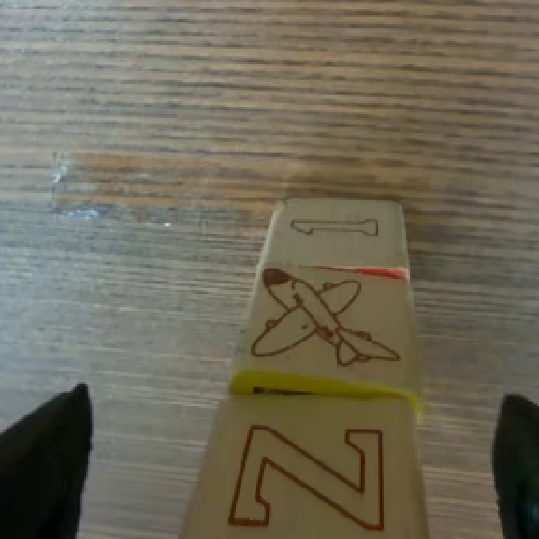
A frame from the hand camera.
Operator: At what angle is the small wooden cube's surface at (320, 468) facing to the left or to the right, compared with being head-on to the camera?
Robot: 1° to the left
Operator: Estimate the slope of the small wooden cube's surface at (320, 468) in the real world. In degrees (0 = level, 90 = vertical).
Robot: 87°
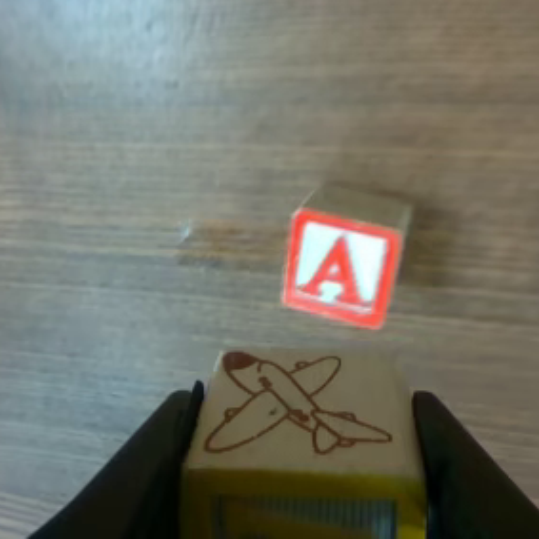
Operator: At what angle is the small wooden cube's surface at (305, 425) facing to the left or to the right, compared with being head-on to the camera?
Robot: 1° to the left
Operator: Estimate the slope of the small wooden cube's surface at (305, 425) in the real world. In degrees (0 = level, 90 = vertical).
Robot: 86°
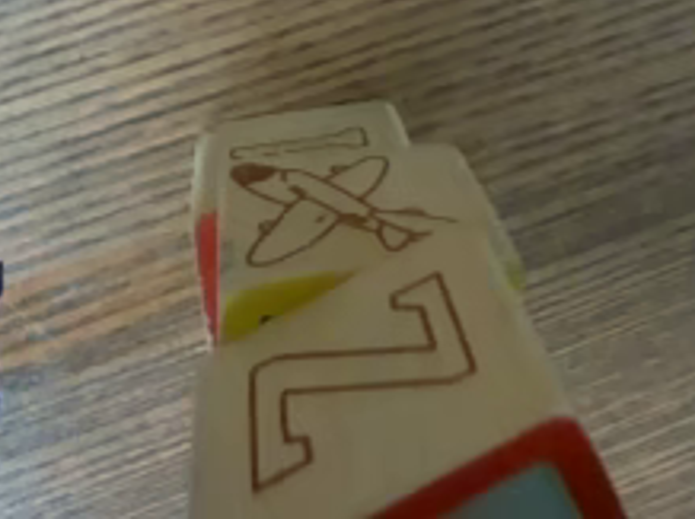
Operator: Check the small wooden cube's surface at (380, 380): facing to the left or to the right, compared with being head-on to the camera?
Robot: To the left
